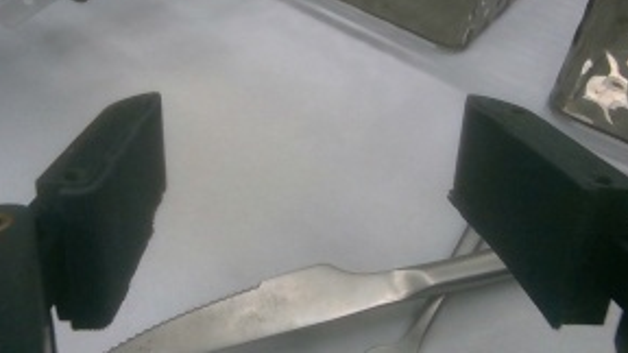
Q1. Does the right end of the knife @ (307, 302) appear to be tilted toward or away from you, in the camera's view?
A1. away

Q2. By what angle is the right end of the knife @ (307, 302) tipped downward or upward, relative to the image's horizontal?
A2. 11 deg up

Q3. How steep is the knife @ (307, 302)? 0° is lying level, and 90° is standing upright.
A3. 8 deg

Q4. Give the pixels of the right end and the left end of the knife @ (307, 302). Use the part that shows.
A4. (505, 263) and (109, 339)

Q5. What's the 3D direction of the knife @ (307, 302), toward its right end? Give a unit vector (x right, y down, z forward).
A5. (0.96, -0.15, 0.23)

